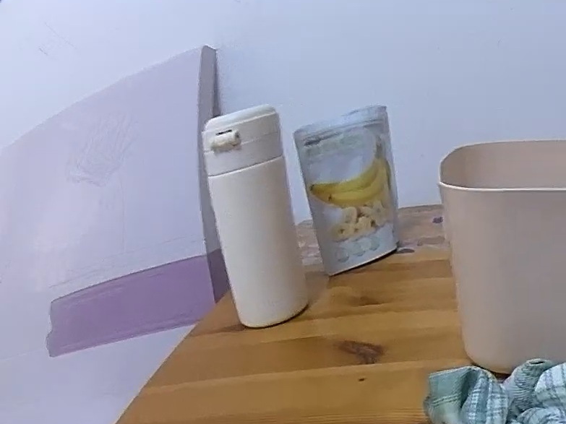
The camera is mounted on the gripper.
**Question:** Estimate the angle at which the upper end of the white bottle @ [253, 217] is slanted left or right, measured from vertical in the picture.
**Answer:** 10° left

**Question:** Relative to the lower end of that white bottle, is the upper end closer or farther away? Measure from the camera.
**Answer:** Closer

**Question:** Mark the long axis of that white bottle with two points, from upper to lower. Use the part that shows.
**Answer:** [238, 110] and [276, 324]

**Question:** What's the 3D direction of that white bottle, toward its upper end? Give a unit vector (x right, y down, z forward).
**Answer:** x=-0.20, y=-0.95, z=-0.21

